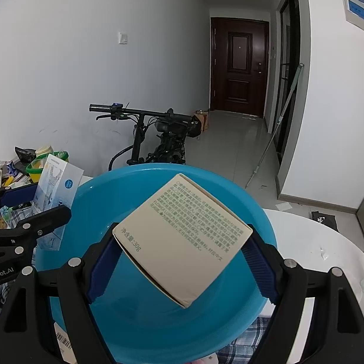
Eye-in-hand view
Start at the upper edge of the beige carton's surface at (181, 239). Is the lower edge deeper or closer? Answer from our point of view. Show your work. Normal (right, down, forward): x=-0.04, y=-0.55, z=-0.83
Result: Closer.
